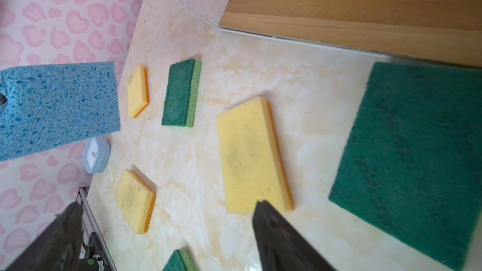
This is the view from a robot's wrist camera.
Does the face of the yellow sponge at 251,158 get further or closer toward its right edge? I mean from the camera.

closer

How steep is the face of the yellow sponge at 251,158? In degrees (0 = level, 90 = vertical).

0°

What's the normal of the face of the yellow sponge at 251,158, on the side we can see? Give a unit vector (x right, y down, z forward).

x=-0.59, y=-0.15, z=-0.80

